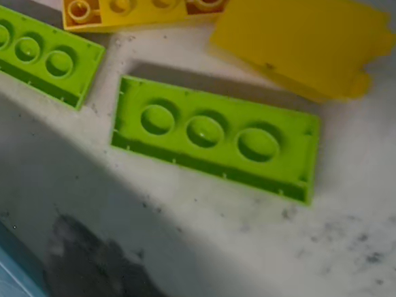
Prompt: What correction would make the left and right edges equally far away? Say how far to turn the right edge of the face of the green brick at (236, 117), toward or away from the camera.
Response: Turn it toward the camera by 5°

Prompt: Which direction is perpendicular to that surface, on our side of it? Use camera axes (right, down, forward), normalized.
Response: [0.03, 0.04, -1.00]

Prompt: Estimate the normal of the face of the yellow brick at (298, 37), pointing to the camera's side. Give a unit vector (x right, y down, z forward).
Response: [0.04, 0.01, -1.00]

